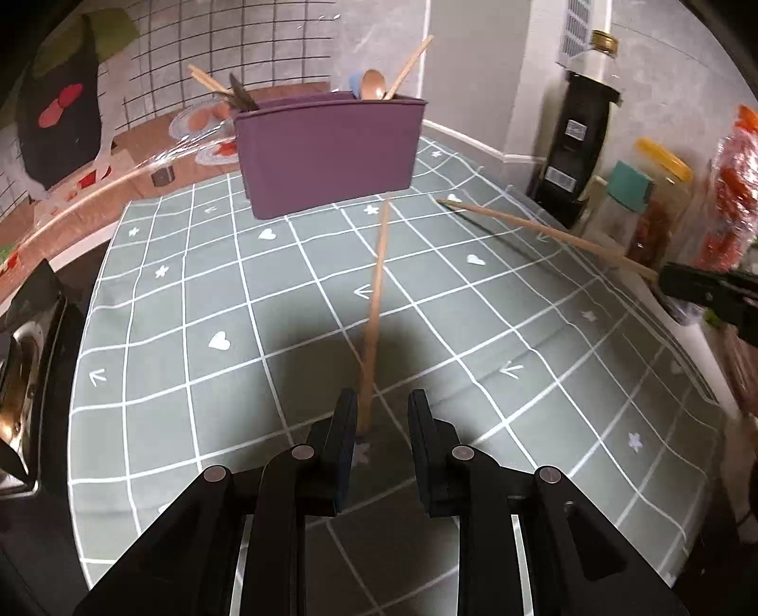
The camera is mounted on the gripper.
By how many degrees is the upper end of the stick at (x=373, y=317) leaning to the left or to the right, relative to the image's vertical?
6 deg right
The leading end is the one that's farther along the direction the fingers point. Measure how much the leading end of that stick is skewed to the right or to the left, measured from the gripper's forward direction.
5 deg right
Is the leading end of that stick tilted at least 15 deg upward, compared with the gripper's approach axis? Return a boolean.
true
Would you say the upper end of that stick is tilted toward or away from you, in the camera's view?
away
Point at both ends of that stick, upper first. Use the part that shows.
(x=386, y=200) and (x=361, y=435)
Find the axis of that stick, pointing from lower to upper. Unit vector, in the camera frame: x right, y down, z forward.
x=0.07, y=-0.73, z=0.68
